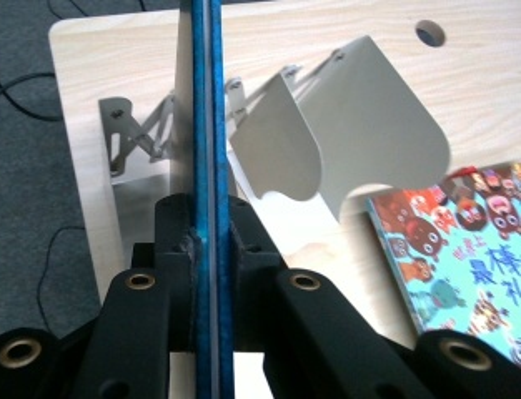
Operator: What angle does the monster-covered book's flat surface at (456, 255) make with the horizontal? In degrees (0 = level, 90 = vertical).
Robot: 2°
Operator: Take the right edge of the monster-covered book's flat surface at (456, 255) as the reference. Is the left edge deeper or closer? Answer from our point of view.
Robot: closer
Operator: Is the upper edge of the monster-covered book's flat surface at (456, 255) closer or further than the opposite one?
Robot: further
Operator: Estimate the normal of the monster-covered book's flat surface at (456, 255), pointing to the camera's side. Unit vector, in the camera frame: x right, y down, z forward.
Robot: (0.39, -0.30, -0.87)
